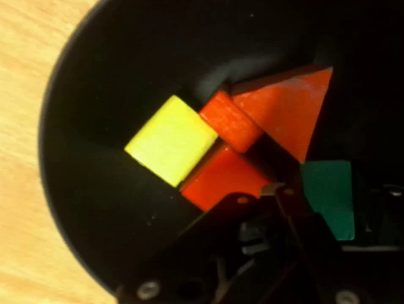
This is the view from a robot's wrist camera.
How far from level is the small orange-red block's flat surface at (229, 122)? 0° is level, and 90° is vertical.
2 deg.
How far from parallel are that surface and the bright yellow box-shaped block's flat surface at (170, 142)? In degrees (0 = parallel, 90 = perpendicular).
6 deg.
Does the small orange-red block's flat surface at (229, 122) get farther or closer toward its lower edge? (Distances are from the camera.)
Farther.
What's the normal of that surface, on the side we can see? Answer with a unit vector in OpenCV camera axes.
(-0.11, 0.32, -0.94)
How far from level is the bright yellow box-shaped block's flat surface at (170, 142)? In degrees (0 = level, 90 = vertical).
5 deg.
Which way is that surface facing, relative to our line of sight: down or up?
Down.
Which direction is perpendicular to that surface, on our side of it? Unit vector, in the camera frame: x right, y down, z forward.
(-0.05, 0.24, -0.97)
